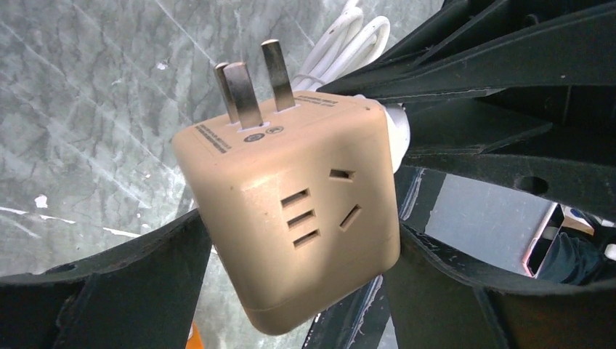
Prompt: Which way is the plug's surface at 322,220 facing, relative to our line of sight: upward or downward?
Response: Down

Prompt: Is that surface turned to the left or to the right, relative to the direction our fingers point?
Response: Right

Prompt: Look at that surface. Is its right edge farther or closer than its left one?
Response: Farther

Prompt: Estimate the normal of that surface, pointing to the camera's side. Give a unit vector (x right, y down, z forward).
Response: (0.46, 0.25, -0.85)

